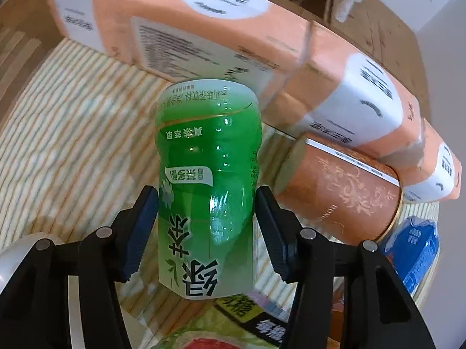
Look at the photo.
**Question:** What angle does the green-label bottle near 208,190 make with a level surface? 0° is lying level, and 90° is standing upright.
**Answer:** 7°.

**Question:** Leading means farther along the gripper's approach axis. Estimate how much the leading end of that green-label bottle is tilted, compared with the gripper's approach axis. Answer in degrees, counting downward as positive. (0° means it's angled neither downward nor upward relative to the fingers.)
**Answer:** -65

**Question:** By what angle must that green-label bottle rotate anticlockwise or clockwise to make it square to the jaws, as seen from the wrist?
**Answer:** Turn it 1° anticlockwise.

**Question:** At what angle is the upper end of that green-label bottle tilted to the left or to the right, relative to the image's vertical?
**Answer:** 1° to the right.

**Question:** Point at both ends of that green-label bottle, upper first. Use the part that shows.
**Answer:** 210,79 and 205,299

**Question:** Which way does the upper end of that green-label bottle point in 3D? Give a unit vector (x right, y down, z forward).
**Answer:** (0.01, -1.00, -0.01)

